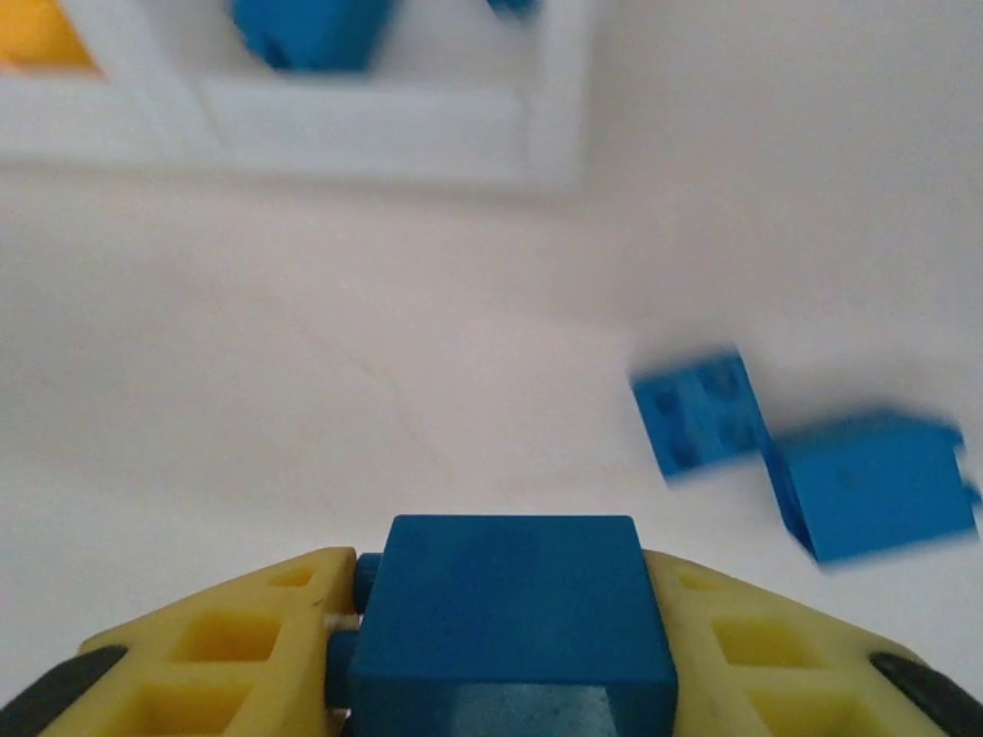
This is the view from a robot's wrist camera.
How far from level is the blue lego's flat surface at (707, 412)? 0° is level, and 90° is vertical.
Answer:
1 deg
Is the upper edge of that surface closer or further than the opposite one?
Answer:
Closer
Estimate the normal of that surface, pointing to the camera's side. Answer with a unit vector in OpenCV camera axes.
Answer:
[-0.18, 0.08, -0.98]
